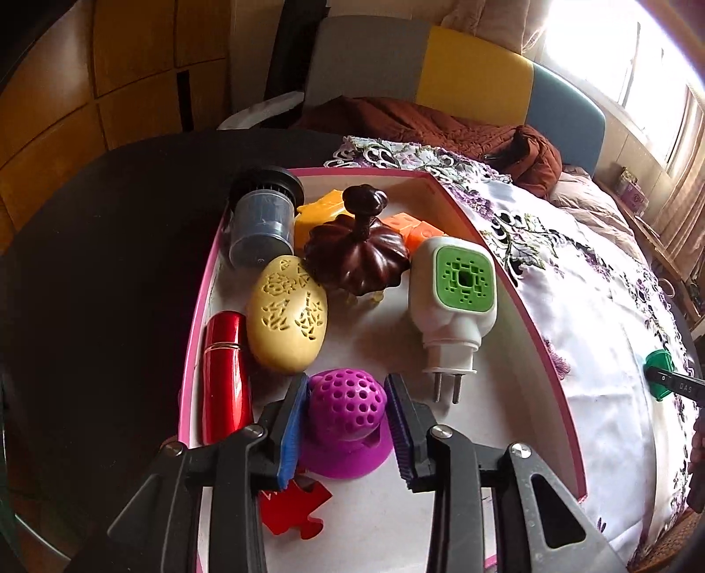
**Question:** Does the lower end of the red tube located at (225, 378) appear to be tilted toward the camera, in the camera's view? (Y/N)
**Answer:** Y

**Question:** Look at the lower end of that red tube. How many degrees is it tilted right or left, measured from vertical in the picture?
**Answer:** 1 deg right

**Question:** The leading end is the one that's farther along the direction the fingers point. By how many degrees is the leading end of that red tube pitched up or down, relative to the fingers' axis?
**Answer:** 42 deg up

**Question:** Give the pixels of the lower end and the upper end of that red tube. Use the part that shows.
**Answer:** (228, 445) and (226, 310)

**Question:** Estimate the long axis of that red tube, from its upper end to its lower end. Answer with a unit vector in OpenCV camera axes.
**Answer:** (0.21, 0.78, -0.59)

